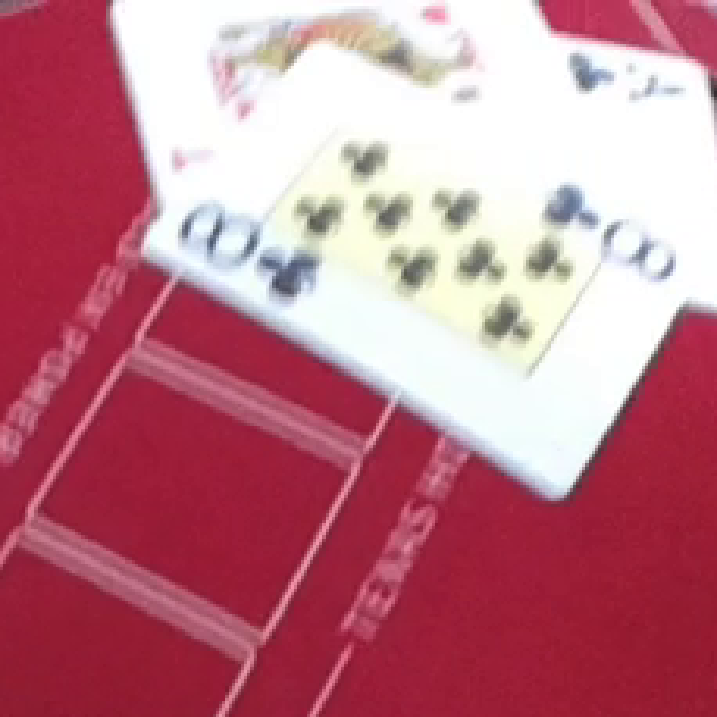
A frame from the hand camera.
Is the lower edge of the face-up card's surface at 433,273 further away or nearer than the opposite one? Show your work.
Normal (right, down, forward): [0.06, -0.48, -0.88]
Result: nearer
